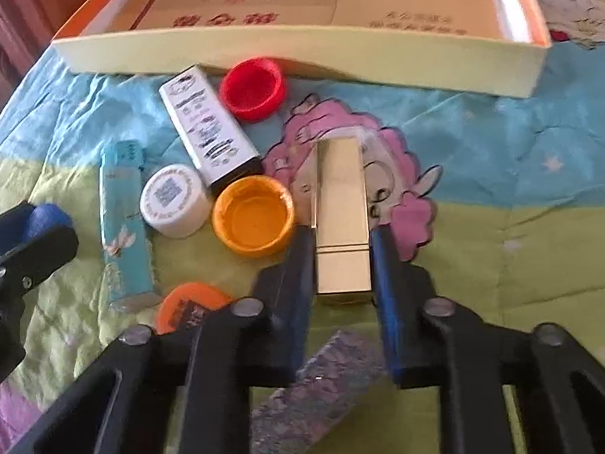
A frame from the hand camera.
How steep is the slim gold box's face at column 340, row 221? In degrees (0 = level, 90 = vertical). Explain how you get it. Normal (right, down, forward): x=-0.16, y=-0.40, z=-0.90
Up: x=-0.17, y=-0.40, z=-0.90
Result: 0 degrees
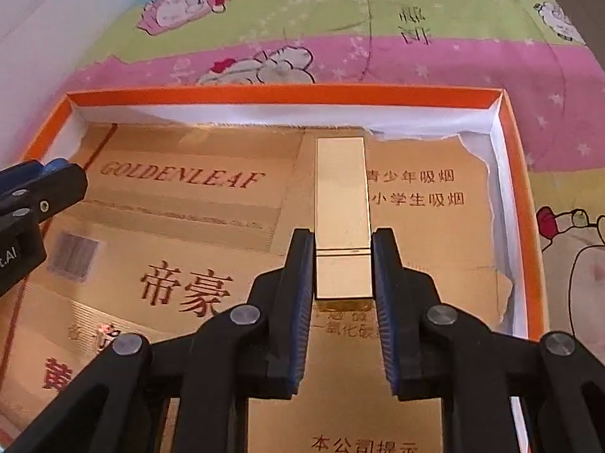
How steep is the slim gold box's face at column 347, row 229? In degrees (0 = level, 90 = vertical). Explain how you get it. Normal (right, down, forward): x=-0.14, y=-0.52, z=-0.85
Up: x=-0.17, y=-0.50, z=-0.85
Result: 2 degrees
